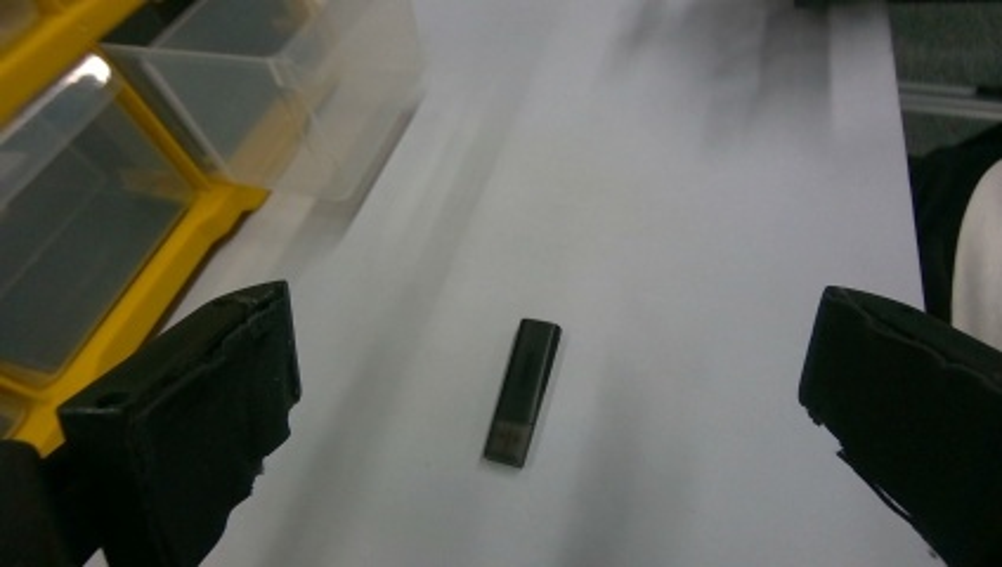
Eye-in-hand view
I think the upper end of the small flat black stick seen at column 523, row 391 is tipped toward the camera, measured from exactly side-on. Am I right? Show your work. Ends: upper column 545, row 321; lower column 501, row 464
Axis, lower to upper (right, down, forward): x=0.30, y=-0.83, z=0.48
Result: No.
